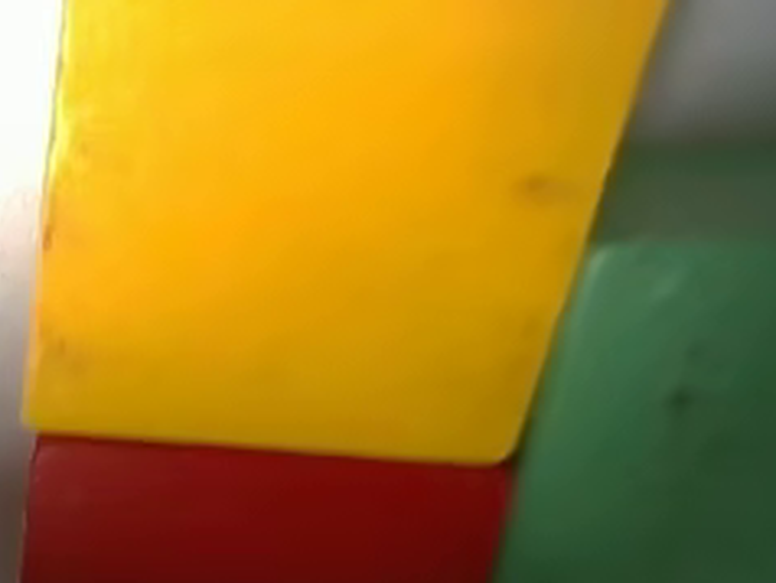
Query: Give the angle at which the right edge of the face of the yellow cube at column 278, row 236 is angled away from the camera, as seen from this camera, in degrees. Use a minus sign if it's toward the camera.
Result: 3
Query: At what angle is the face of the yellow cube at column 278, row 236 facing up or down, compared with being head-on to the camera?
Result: down by 12 degrees
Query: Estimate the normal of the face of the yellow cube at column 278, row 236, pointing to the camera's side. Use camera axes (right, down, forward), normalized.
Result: (0.12, 0.24, -0.96)
